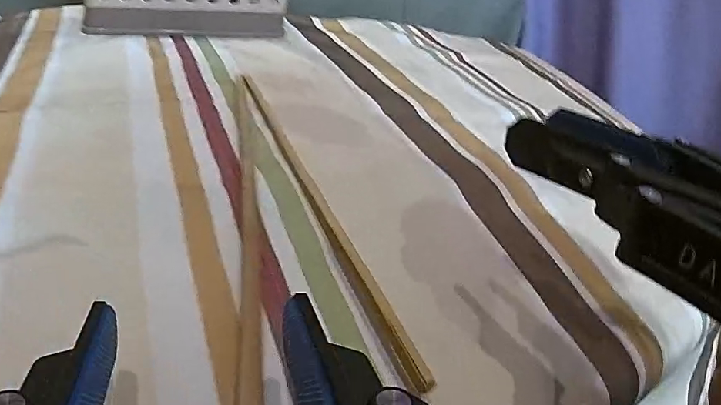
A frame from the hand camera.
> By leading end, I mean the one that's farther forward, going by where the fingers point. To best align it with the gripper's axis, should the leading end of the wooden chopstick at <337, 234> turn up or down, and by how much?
turn it 22 degrees down
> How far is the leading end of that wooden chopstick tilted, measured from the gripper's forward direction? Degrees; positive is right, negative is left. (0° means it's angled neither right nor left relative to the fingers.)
-11
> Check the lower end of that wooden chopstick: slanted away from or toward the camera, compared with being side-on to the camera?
toward
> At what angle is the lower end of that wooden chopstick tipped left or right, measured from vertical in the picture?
30 degrees right
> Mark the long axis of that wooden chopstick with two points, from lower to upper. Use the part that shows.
<423, 394> and <241, 78>
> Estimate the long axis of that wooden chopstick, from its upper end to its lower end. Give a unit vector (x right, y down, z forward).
x=0.43, y=0.61, z=-0.66
